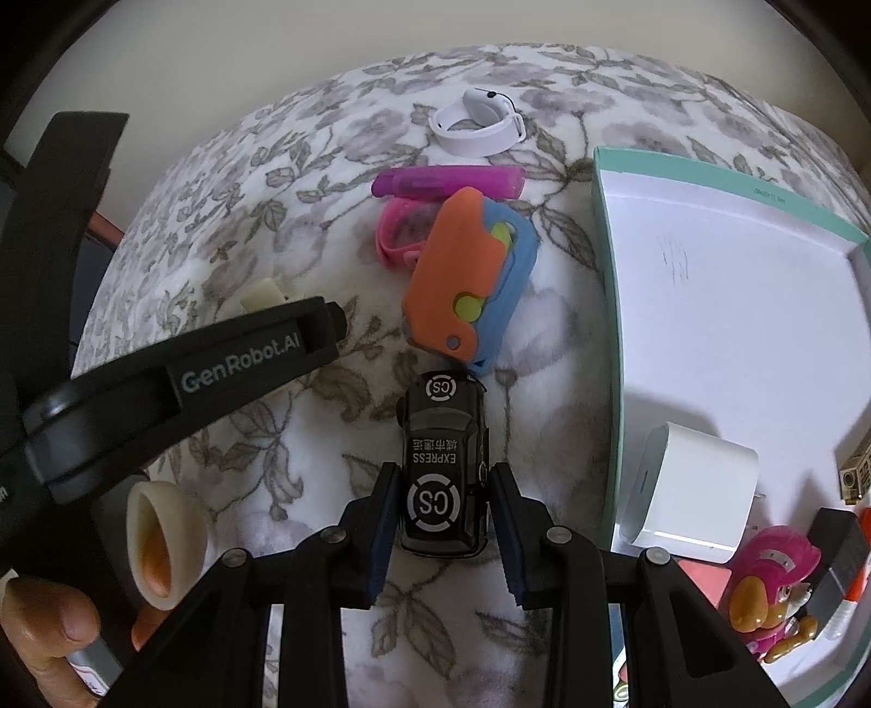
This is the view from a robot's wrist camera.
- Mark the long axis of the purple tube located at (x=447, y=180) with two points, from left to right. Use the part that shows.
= (x=371, y=186) and (x=525, y=181)
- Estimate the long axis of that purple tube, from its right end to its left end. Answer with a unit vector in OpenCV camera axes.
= [-0.87, -0.19, 0.44]
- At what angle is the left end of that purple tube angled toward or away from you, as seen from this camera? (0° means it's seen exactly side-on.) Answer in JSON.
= {"direction": "away", "degrees": 28}
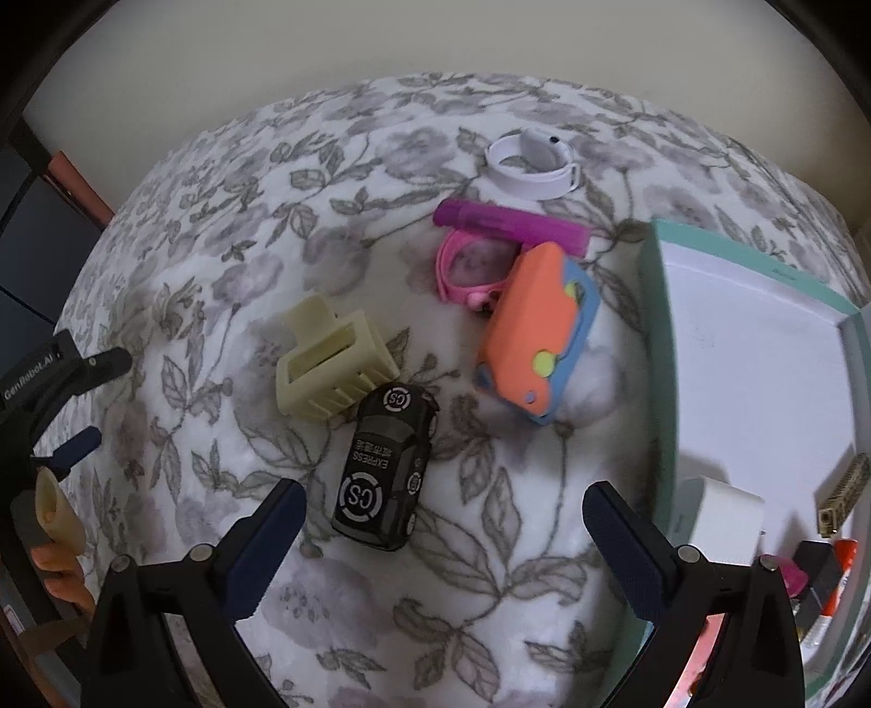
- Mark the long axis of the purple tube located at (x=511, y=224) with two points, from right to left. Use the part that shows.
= (x=588, y=243) and (x=433, y=212)
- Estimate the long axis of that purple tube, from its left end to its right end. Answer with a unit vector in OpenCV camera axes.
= [0.89, 0.28, -0.36]
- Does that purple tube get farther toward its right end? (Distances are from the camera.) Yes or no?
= No
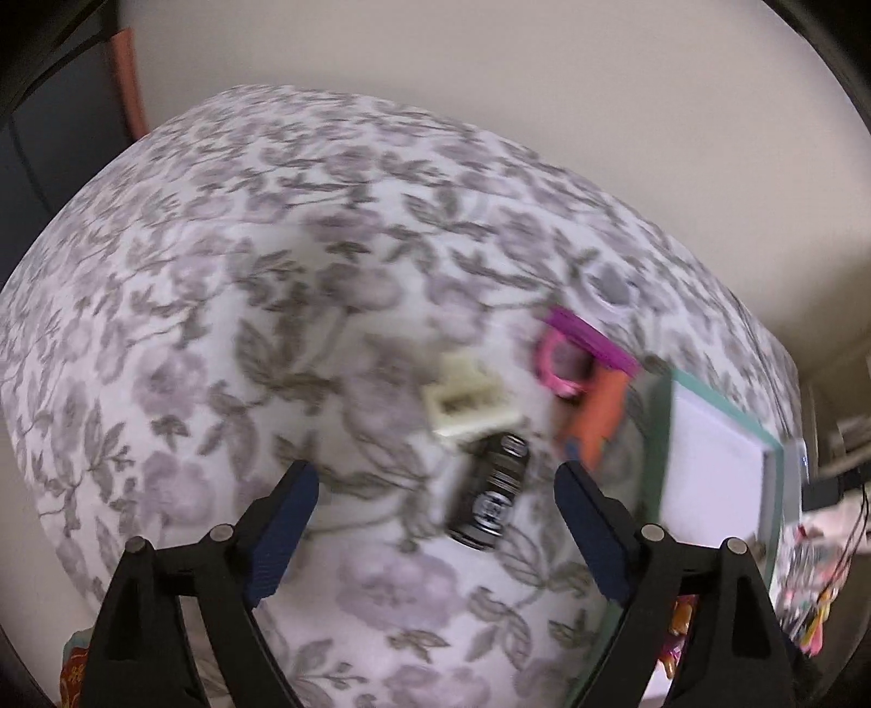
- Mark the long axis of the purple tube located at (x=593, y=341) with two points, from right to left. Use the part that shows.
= (x=636, y=372) and (x=549, y=312)
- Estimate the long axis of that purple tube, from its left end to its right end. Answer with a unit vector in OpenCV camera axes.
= [0.82, 0.53, -0.22]
